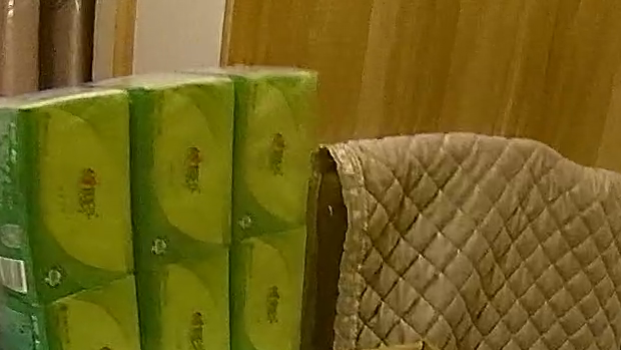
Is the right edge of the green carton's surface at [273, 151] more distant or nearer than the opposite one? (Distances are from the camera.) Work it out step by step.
Normal (right, down, forward): [0.69, 0.18, -0.70]
Result: more distant

